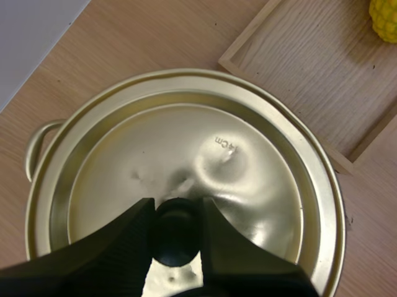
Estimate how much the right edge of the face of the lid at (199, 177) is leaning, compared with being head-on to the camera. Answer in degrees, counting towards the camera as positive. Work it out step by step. Normal (right, down, forward): (-0.07, 0.02, -1.00)
Result: 4
